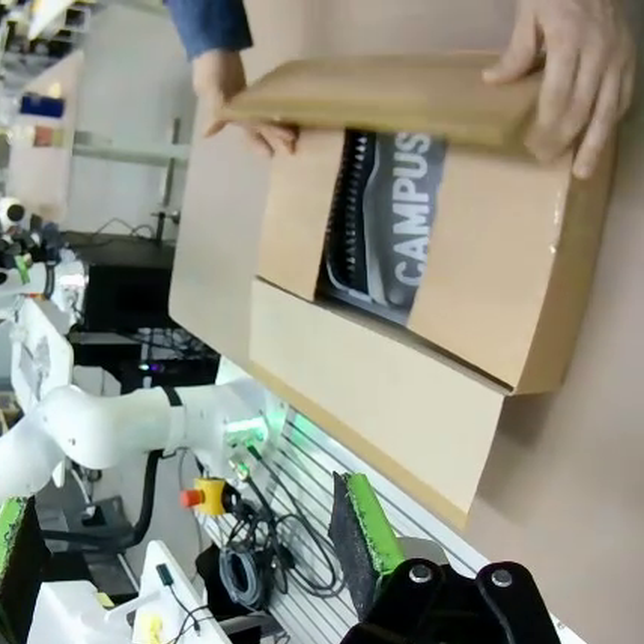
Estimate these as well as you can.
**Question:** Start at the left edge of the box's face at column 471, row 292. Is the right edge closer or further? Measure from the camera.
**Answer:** closer

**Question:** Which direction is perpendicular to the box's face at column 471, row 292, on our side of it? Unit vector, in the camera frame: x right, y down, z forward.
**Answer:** (-0.75, 0.02, -0.66)

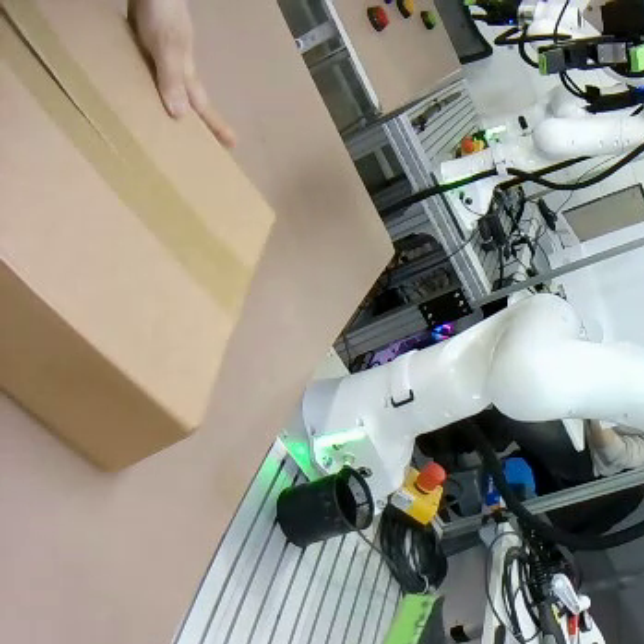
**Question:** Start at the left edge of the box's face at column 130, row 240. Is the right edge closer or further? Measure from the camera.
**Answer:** further

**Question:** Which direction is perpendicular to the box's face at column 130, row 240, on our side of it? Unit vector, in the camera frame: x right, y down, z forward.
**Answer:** (0.80, -0.33, -0.51)

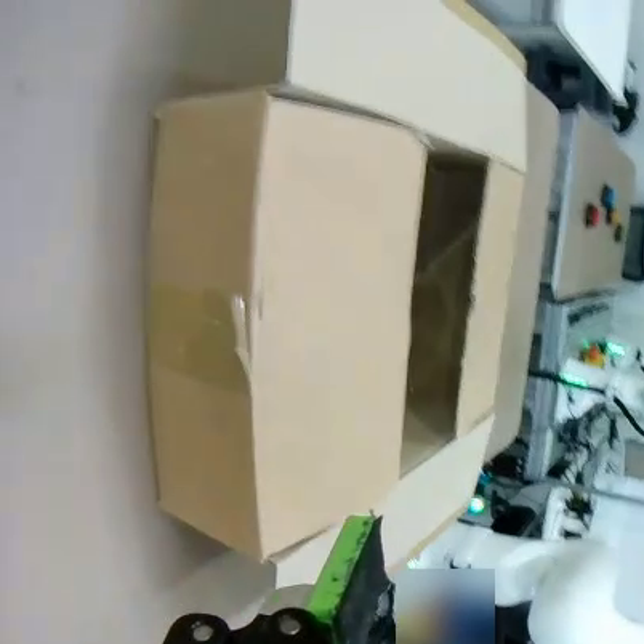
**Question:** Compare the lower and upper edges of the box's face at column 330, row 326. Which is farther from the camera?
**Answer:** lower

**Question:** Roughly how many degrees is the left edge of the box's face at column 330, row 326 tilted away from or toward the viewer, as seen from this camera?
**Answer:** 52 degrees toward

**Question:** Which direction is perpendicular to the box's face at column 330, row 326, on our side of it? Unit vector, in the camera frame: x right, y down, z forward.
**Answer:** (0.76, 0.16, -0.63)

